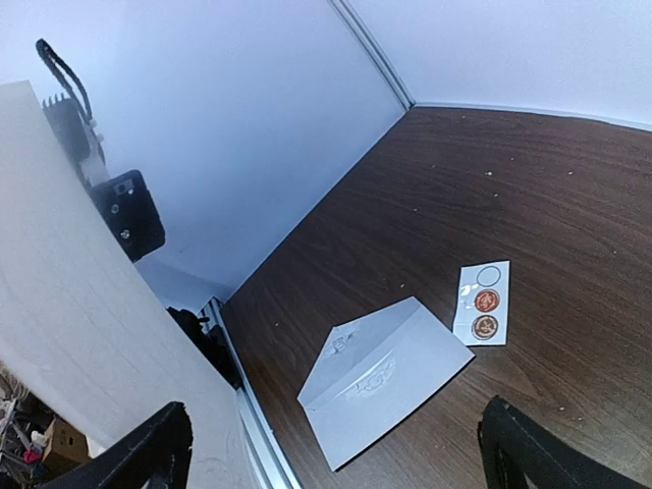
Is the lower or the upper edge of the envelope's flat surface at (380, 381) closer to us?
The lower edge
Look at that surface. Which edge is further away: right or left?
The left edge
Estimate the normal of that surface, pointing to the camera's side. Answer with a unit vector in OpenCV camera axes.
x=-0.58, y=-0.61, z=-0.55
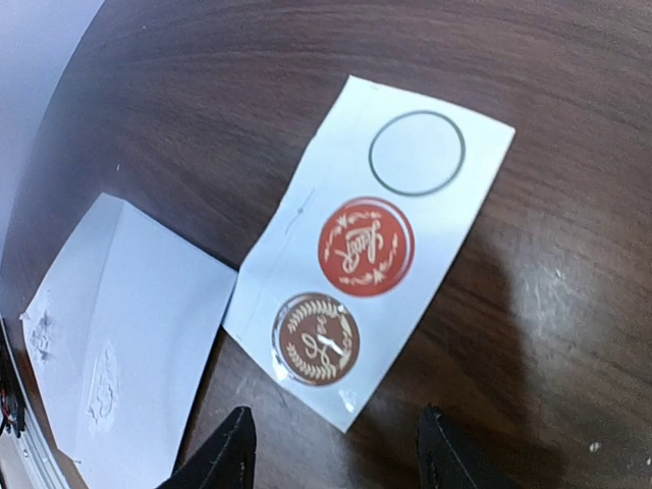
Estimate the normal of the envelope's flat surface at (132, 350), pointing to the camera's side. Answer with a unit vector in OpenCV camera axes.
x=-0.44, y=-0.17, z=-0.88
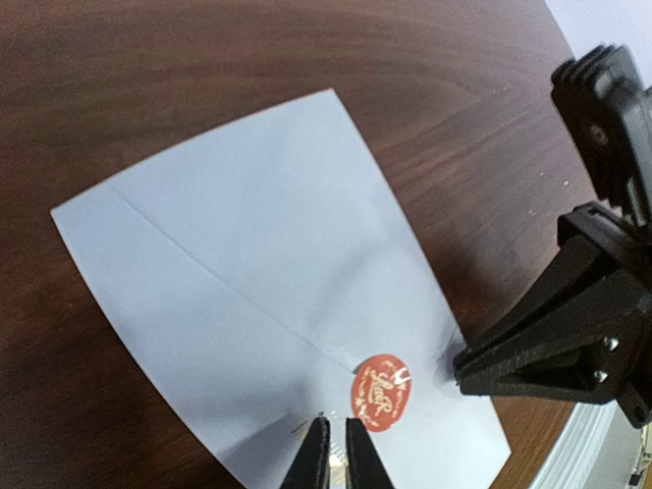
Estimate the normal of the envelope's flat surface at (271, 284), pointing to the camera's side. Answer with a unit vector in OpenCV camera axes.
x=0.50, y=-0.16, z=-0.85
